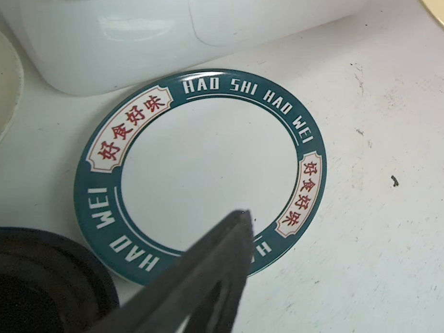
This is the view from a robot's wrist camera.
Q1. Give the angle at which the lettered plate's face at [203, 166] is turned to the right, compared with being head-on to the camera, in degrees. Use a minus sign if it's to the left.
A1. 8

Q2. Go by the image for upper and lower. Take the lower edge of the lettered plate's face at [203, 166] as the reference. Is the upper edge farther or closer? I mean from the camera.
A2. Farther

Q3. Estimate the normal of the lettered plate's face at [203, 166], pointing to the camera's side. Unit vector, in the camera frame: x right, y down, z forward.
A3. [0.15, -0.43, -0.89]

